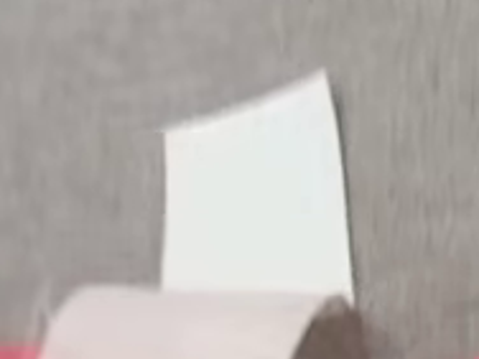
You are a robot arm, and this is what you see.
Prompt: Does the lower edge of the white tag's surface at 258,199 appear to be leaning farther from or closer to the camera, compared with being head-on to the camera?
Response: closer to the camera

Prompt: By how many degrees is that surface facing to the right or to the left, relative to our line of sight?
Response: 32° to the left

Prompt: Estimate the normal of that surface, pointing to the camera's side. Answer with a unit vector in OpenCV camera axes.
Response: [-0.49, -0.45, -0.75]

